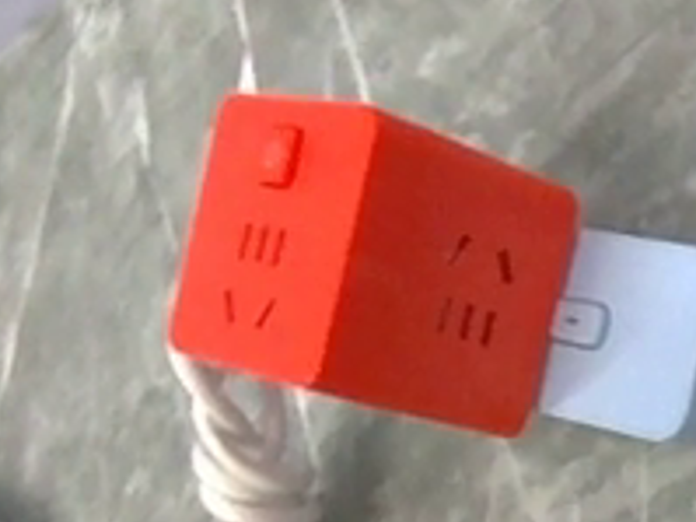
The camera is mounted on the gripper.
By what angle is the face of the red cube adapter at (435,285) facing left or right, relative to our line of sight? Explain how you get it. Normal (right, down, forward): [0.54, 0.12, -0.84]
Result: 36 degrees right
